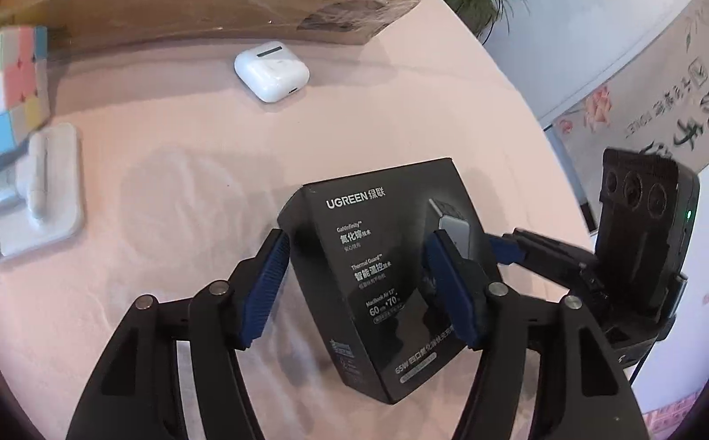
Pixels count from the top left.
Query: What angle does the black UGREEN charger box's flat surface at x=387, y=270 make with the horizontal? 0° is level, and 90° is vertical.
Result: 4°.
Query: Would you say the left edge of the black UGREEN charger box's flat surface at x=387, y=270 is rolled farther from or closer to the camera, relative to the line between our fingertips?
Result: Closer to the camera.
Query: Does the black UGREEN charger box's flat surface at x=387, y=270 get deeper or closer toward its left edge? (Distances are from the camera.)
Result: Closer.
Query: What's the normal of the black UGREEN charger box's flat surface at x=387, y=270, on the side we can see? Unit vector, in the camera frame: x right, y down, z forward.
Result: x=0.43, y=-0.24, z=-0.87
